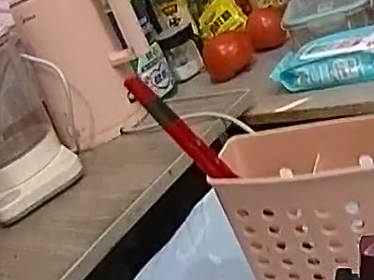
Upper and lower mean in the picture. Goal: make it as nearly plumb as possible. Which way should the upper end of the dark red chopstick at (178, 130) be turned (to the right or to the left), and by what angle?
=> turn it 21° to the right
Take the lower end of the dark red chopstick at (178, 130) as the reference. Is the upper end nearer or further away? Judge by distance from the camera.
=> nearer
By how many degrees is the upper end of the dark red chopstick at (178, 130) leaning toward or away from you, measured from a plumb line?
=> 6° away from me
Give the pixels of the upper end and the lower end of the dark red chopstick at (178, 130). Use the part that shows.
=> (127, 75) and (230, 183)
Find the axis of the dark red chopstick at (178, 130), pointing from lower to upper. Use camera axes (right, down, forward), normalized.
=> [-0.68, -0.69, -0.25]
